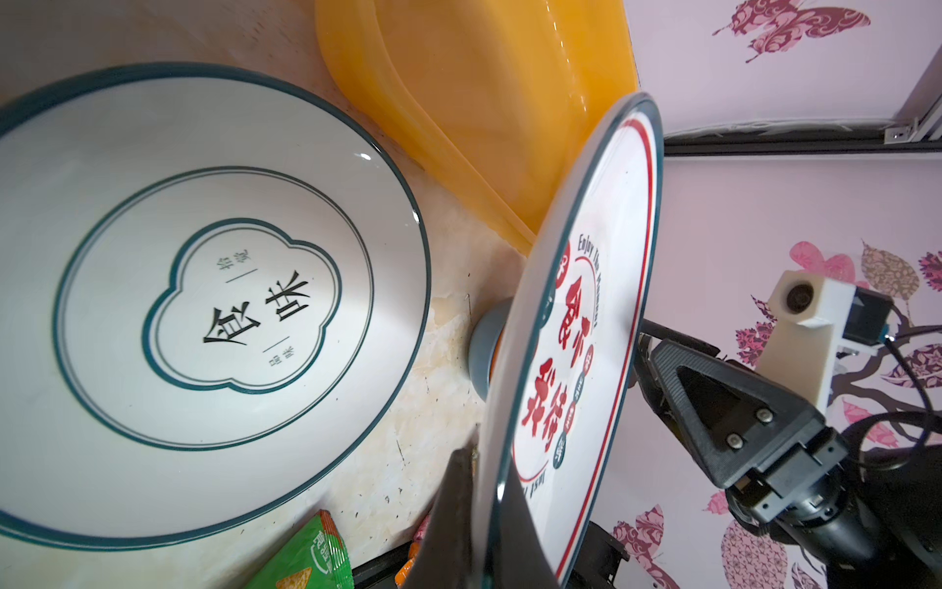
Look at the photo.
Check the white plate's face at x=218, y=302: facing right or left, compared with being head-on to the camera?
Right.
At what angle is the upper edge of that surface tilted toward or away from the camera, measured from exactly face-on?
13 degrees toward.
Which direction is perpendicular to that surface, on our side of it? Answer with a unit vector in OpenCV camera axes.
x=0.77, y=0.20, z=-0.60
